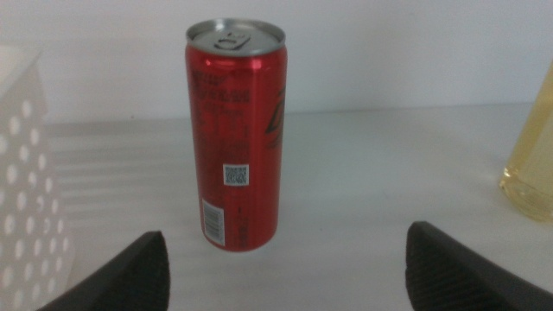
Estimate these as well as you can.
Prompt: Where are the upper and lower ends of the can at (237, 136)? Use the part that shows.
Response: (236, 18) and (237, 251)

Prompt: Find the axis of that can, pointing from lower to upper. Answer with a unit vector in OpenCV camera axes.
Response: [0.05, -0.80, -0.60]

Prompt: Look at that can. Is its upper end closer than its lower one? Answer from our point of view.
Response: yes

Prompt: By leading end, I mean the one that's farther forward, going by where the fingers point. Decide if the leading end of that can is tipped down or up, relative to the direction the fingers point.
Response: down

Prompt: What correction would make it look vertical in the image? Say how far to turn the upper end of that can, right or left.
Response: 0°

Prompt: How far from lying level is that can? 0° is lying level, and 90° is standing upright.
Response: 87°

